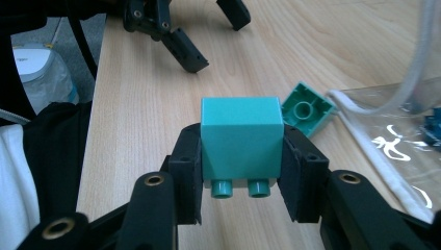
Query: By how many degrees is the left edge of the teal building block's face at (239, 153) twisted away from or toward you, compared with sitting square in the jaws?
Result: 0 deg
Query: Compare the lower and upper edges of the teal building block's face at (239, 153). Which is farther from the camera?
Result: lower
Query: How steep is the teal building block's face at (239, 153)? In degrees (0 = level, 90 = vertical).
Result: 48 deg
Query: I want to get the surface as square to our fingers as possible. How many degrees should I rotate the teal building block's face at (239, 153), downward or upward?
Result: turn it down by 7 deg
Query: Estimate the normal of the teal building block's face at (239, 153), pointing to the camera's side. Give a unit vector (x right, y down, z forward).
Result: [0.01, 0.19, -0.98]
